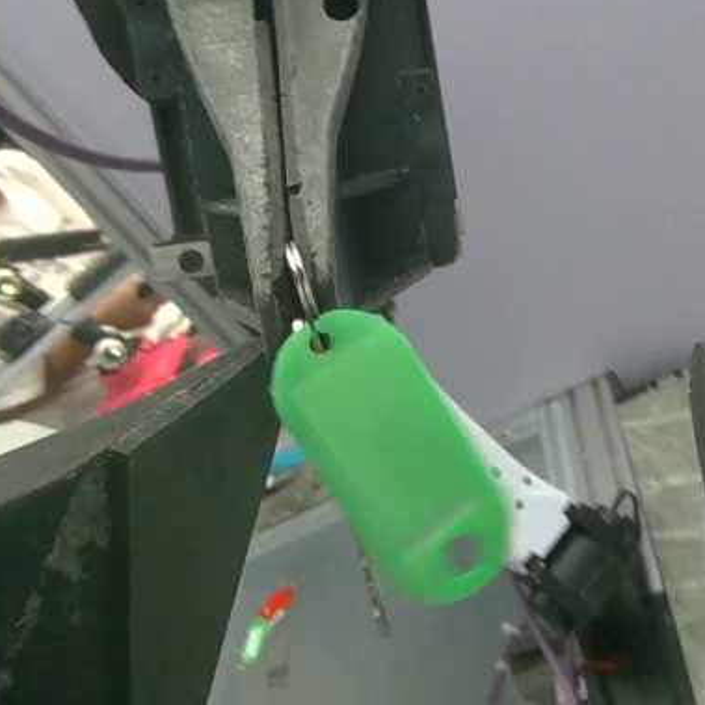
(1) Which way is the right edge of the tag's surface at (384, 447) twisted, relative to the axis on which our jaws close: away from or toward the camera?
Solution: away from the camera
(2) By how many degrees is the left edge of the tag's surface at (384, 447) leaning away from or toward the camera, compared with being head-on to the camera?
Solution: toward the camera by 7°
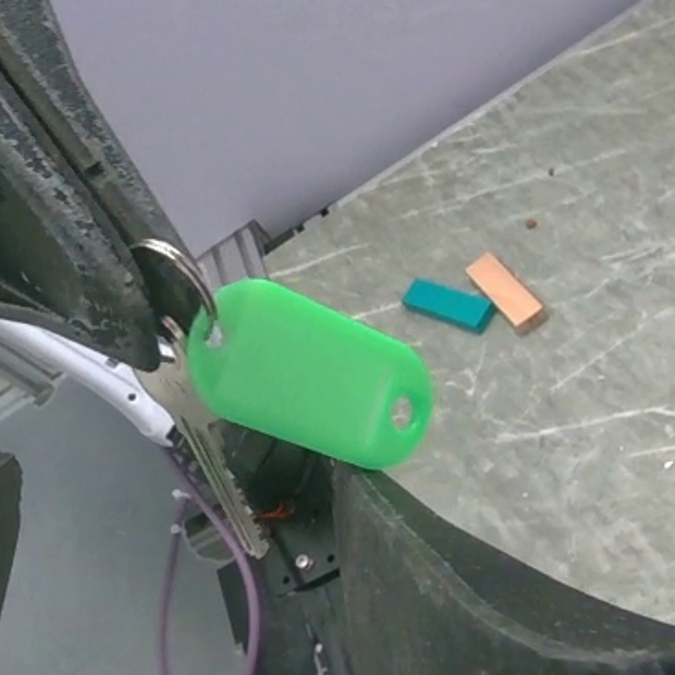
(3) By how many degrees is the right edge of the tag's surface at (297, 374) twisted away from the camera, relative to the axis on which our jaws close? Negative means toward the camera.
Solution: 4
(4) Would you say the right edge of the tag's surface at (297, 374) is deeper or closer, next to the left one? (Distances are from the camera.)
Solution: deeper
